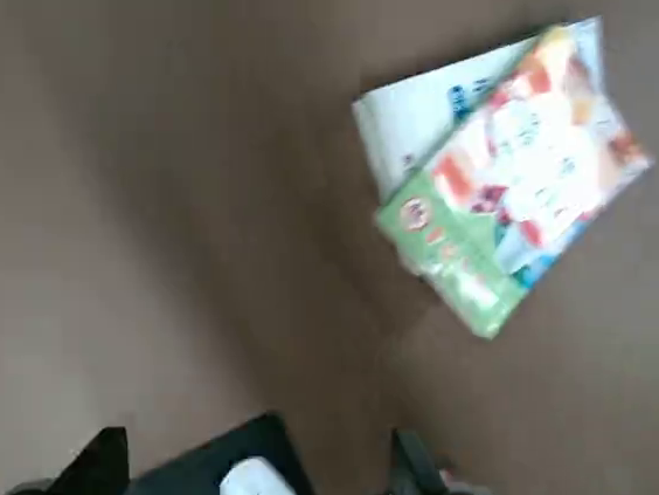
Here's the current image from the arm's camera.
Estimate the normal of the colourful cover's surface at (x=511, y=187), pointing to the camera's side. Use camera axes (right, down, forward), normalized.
(0.34, 0.09, -0.94)
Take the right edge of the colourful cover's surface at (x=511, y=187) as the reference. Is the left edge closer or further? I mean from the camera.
Closer
